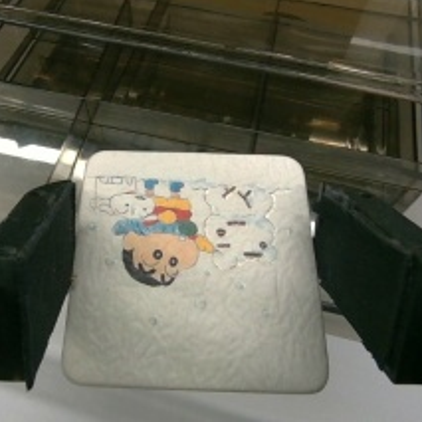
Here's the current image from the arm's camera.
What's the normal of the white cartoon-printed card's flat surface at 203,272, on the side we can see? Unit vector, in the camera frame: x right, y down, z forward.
[0.07, -0.32, -0.95]
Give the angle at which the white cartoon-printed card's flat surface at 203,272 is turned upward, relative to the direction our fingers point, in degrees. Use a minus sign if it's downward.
40
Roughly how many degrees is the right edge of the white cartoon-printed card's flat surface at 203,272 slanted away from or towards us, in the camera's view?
3 degrees away from us
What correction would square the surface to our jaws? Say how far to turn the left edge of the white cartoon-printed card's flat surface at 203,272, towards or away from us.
turn it 3 degrees towards us
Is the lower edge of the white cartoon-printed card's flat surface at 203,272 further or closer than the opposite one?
closer
